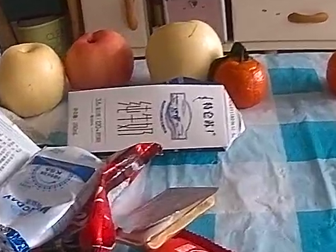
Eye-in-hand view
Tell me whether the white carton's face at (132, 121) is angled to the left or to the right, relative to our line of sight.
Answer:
left
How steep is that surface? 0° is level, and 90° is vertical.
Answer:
48 degrees
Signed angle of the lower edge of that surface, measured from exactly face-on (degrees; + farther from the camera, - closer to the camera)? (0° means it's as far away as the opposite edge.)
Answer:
-10
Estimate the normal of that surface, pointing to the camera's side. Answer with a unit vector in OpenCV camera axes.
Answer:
x=-0.09, y=-0.16, z=-0.98
